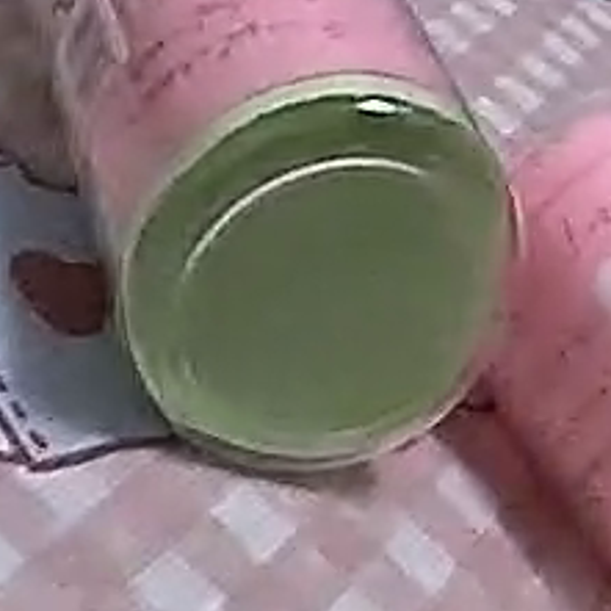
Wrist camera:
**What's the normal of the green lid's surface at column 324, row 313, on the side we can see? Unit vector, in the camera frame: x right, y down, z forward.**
[0.28, 0.62, -0.73]

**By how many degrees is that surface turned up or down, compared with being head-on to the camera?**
40° down

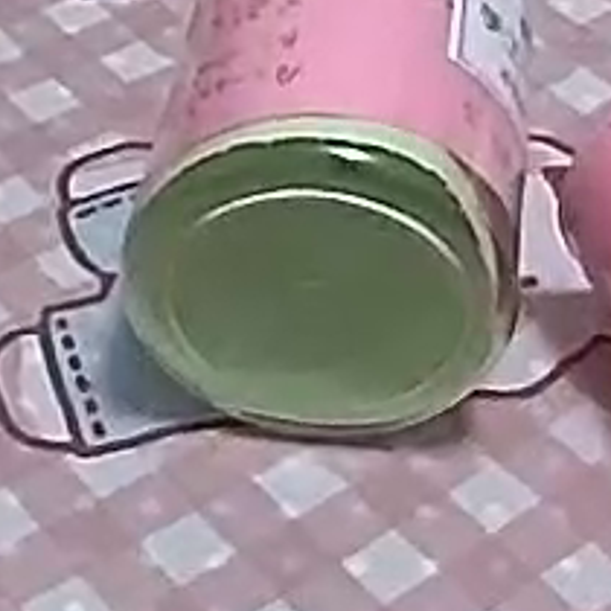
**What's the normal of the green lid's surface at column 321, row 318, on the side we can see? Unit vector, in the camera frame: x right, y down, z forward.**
[-0.12, 0.67, -0.73]

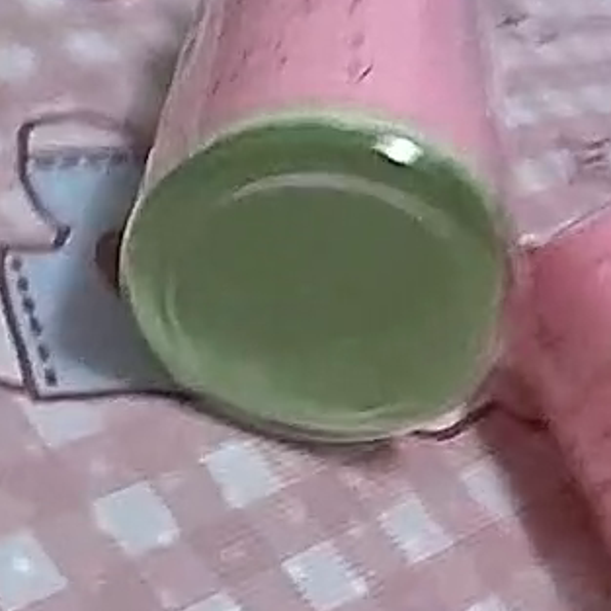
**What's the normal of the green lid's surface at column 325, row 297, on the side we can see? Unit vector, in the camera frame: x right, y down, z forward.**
[-0.05, 0.62, -0.78]

